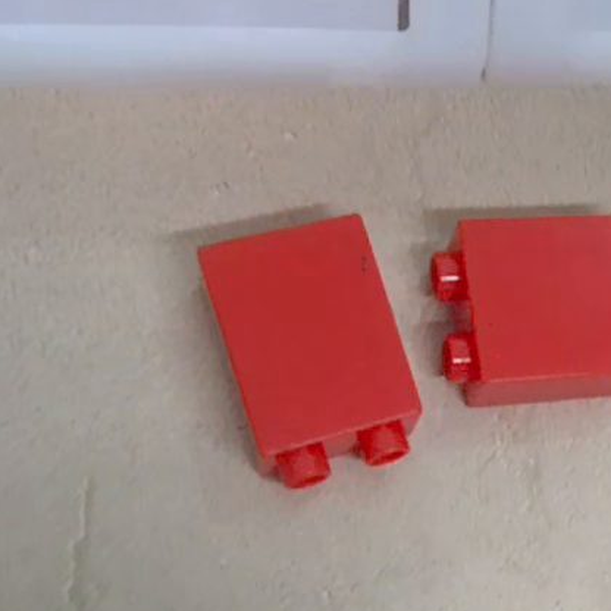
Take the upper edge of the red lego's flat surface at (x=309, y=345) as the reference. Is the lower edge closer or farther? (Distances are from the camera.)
closer

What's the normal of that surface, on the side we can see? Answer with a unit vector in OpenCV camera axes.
(0.05, -0.38, -0.92)

